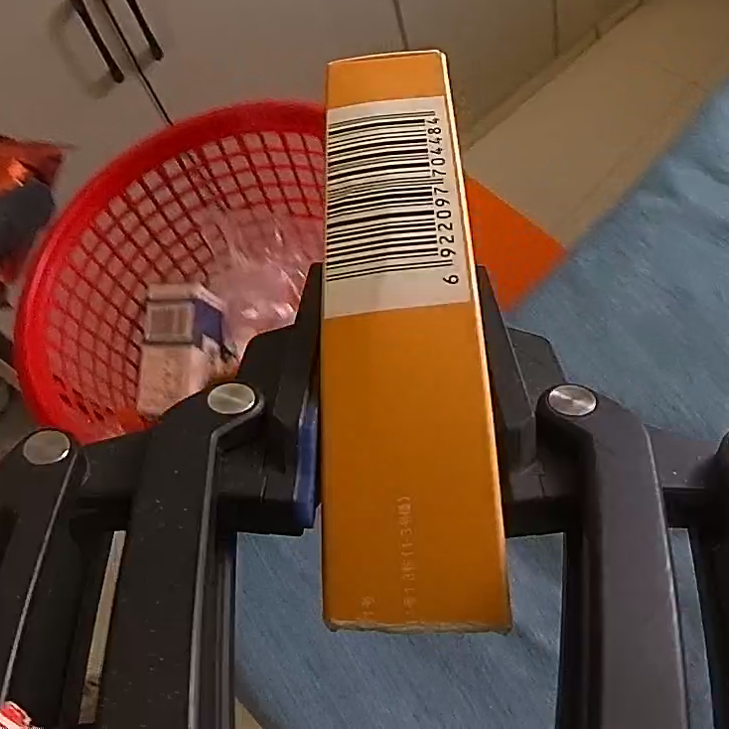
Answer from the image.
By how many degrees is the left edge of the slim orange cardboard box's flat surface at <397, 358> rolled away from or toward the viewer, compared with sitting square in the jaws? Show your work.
Normal (right, down, forward): [-0.15, -0.32, -0.94]
Line between the fingertips: [1.00, 0.01, -0.04]
Result: Away by 7 degrees

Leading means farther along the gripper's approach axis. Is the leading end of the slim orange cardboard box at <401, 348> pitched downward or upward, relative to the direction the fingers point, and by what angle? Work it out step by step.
Ends: upper <388, 53>; lower <414, 637>
Axis, lower to upper (right, down, forward): [-0.01, -0.95, 0.32]
Fingers: [0.04, -0.61, 0.79]
Result: Up by 33 degrees

